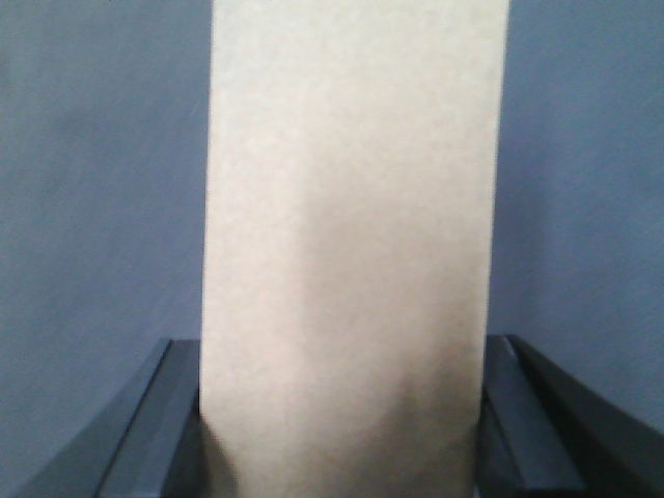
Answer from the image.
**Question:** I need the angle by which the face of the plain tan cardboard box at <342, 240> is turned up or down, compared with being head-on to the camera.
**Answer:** down by 3 degrees

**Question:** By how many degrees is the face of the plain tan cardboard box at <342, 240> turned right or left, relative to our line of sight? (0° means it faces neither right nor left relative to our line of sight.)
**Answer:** right by 1 degree

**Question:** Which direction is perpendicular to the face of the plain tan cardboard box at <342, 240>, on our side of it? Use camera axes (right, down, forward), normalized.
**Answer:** x=0.00, y=0.08, z=-1.00

